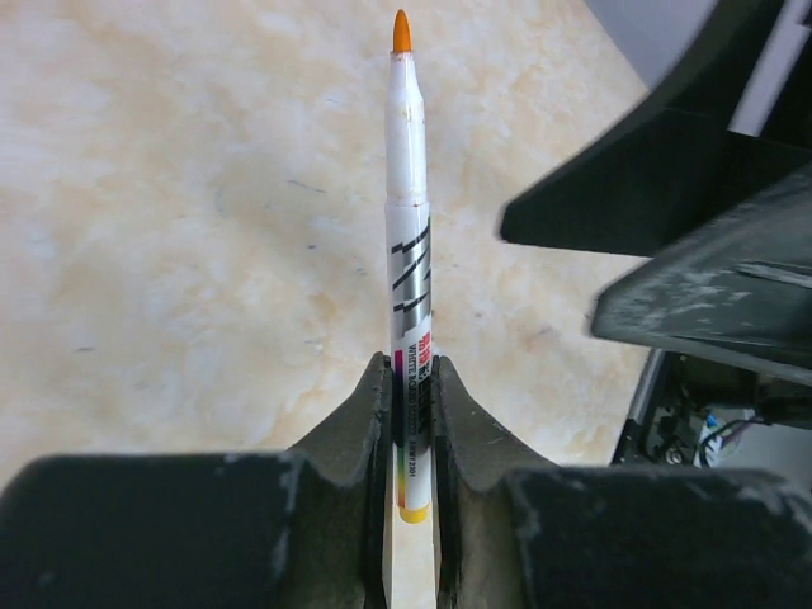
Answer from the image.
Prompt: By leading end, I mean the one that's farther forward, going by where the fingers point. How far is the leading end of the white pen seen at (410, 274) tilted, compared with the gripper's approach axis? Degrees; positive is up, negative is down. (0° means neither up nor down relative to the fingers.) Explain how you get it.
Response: Ends: upper (405, 10); lower (414, 523)
Axis, lower to upper (right, down, forward): [-0.02, -0.90, -0.43]
Fingers: [0.02, -0.76, 0.65]
Result: 66

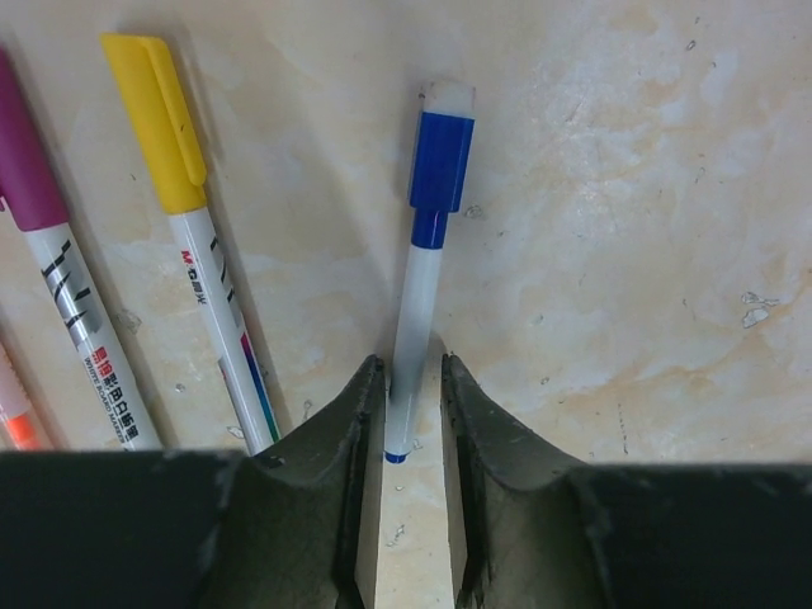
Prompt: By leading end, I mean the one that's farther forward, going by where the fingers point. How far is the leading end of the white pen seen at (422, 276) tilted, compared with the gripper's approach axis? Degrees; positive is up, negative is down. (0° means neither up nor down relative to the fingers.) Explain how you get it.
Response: Ends: upper (452, 81); lower (394, 462)
Axis, lower to upper (right, down, forward): [0.12, -0.89, -0.43]
Fingers: [0.02, -0.76, 0.65]
Result: 66

